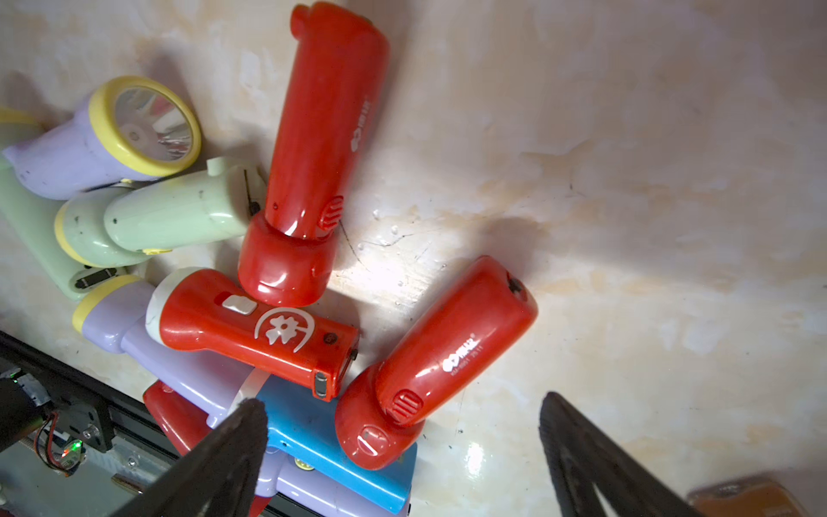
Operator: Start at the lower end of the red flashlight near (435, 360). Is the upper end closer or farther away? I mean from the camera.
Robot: Closer.
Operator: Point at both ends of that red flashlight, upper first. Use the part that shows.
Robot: (517, 278) and (344, 451)
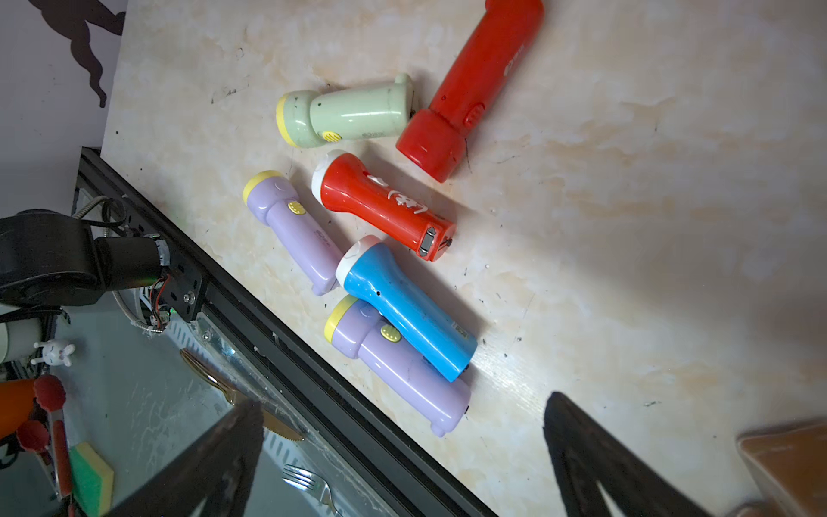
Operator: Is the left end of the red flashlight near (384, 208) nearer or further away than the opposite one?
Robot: Further away.
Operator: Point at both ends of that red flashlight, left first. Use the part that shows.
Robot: (317, 166) and (448, 247)
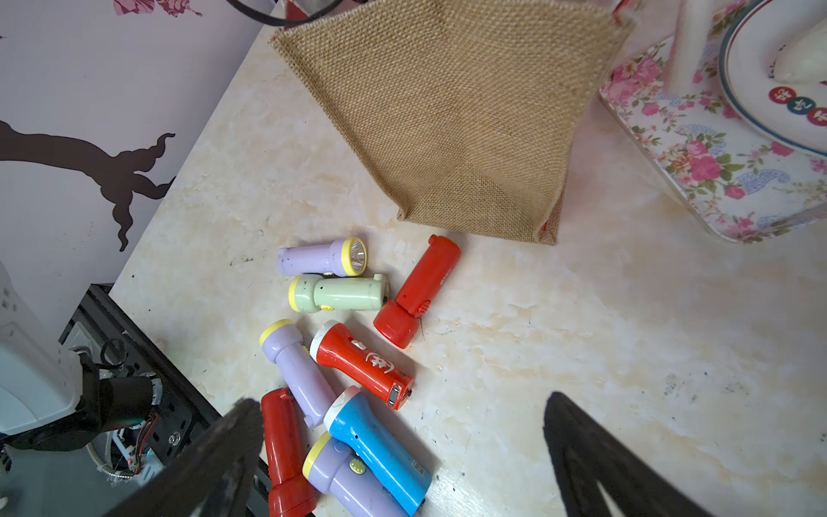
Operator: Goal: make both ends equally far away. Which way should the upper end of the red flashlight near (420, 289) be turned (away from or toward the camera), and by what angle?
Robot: Turn it toward the camera by 5°.
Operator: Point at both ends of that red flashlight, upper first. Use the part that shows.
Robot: (451, 240) and (387, 339)
